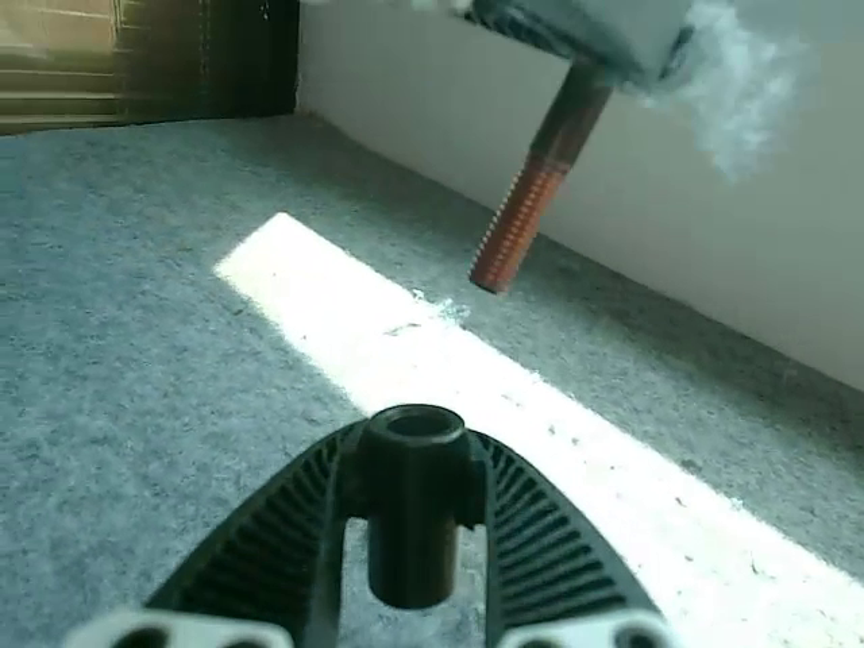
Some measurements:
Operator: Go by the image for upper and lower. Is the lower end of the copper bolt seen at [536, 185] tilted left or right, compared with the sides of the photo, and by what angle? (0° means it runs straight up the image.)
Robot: left by 28°
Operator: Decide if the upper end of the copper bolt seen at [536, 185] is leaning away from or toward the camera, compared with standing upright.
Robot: away
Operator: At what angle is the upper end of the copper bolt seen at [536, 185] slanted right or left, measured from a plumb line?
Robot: right by 15°
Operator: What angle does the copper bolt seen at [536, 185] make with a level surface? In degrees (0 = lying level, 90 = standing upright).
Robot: 62°
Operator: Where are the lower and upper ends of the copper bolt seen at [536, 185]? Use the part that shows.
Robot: [482, 288] and [596, 71]
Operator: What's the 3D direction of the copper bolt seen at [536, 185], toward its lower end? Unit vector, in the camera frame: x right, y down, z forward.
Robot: [-0.45, 0.88, 0.16]
